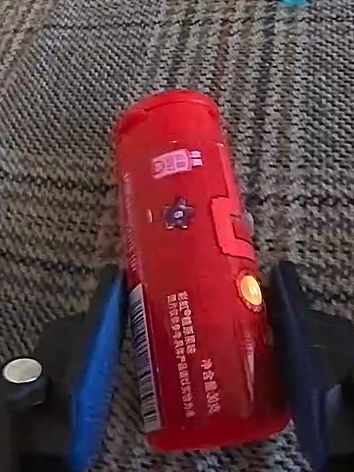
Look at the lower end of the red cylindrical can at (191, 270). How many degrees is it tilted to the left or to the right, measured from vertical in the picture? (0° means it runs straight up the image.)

right by 9 deg

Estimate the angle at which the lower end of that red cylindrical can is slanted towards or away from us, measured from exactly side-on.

towards by 26 deg

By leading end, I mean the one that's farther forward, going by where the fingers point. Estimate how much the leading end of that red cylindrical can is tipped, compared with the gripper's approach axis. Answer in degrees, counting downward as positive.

-40

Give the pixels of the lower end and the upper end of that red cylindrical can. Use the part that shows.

(220, 447) and (164, 91)

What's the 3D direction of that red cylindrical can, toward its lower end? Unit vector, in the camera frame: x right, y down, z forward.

[0.13, 0.88, -0.45]

